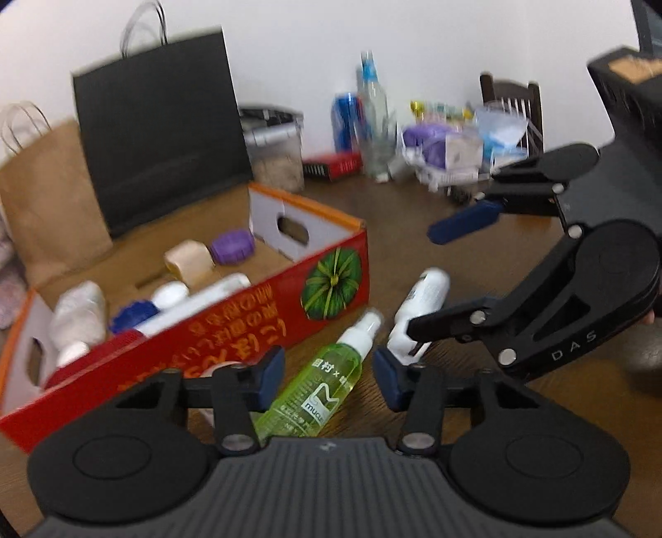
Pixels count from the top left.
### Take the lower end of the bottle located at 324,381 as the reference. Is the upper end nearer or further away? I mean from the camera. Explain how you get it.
Ends: upper 380,313; lower 266,447
Axis, lower to upper (right, down, forward): x=0.56, y=-0.48, z=0.67
Result: further away

